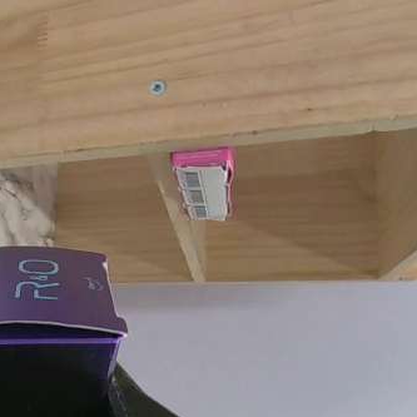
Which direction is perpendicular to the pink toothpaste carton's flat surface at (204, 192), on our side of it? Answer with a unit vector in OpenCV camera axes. (-0.01, 0.96, -0.28)
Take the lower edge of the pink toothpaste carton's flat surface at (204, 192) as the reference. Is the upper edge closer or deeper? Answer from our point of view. closer
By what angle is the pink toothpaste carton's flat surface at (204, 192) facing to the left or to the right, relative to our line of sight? left by 2 deg
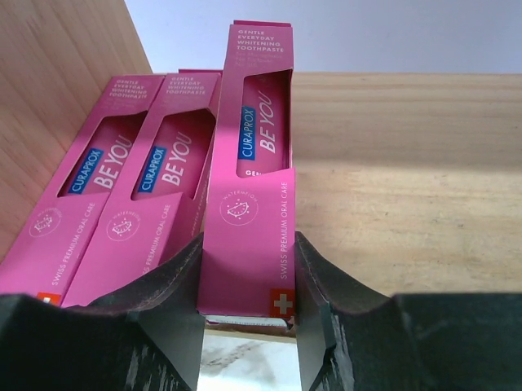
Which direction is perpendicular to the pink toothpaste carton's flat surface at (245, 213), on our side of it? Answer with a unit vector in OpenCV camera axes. (0.01, -0.46, -0.89)
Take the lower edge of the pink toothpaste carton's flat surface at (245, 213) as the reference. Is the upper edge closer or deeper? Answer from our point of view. deeper
